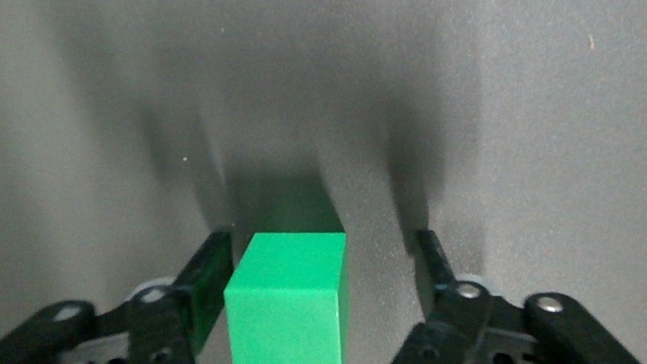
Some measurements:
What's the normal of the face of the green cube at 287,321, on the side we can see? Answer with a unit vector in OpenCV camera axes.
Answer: (-0.04, 0.30, -0.95)
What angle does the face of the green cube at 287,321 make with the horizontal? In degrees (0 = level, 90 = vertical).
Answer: 6 deg
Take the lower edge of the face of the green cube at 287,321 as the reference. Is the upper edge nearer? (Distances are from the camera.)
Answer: Yes
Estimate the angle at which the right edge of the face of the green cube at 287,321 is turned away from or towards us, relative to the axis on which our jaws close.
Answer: Away by 1 deg
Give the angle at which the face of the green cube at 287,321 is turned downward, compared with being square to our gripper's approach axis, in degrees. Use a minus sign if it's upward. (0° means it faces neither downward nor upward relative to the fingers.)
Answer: 3
